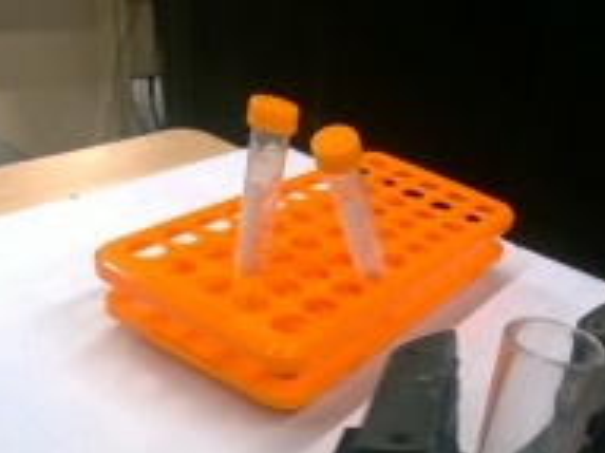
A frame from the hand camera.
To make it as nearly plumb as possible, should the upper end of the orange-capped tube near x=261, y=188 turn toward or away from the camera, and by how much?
turn it 2° toward the camera
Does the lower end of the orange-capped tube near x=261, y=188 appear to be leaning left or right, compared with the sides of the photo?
left
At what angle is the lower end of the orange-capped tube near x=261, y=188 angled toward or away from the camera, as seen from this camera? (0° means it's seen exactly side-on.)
21° away
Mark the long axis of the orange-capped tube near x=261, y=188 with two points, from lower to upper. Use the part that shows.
x=248, y=275 and x=275, y=96
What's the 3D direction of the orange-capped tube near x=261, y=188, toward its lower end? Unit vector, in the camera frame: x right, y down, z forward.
(-0.19, 0.90, 0.39)
